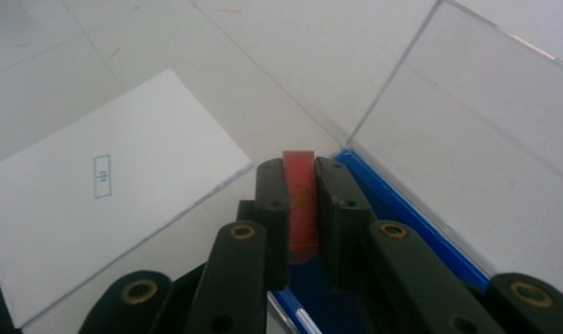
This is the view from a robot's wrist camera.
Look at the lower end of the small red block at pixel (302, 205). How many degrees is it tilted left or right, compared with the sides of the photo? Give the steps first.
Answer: Ends: lower (304, 263); upper (300, 150)
Result: 2 degrees right
